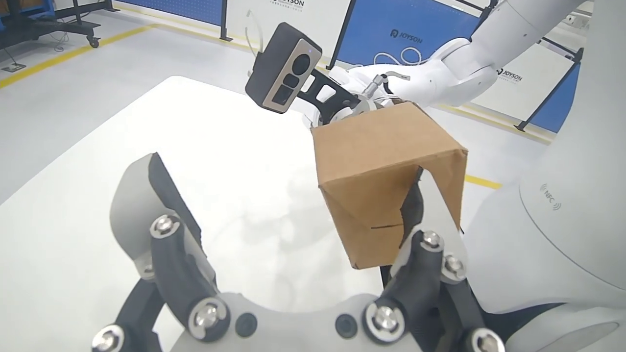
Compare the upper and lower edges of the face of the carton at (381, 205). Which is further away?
Lower
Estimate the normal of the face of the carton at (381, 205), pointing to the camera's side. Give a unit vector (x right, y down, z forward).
(0.05, 0.59, -0.80)
